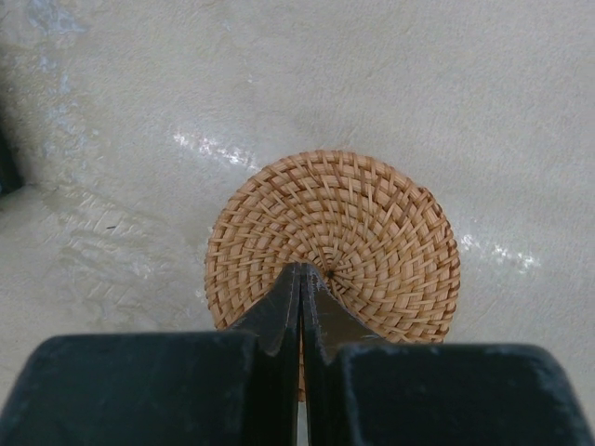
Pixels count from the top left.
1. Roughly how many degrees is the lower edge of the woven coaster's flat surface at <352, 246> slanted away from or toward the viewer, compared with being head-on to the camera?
6 degrees away from the viewer
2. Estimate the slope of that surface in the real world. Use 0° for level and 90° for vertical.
3 degrees
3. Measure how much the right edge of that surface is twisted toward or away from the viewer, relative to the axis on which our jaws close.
5 degrees toward the viewer
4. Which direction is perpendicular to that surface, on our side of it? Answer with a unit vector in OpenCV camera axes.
(-0.11, 0.03, -0.99)
